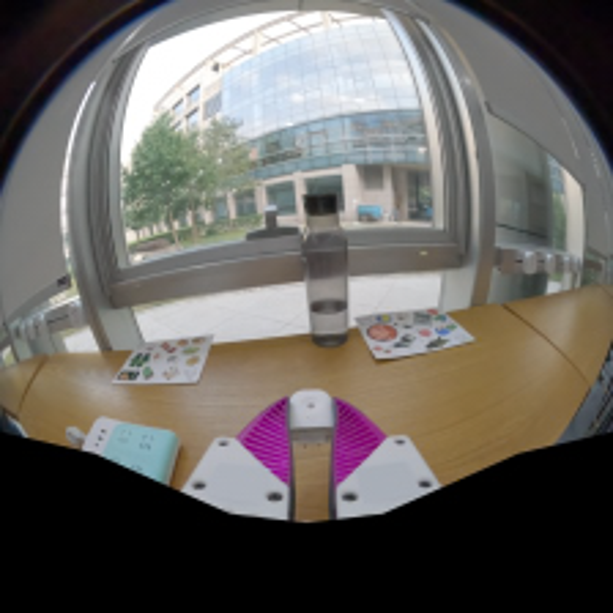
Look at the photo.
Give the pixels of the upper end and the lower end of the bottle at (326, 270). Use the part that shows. (322, 194) and (329, 346)
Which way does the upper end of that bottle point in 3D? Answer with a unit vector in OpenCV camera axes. x=-0.06, y=-0.93, z=-0.37
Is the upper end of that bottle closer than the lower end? yes
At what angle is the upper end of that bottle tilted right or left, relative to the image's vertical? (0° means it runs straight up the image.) left by 2 deg
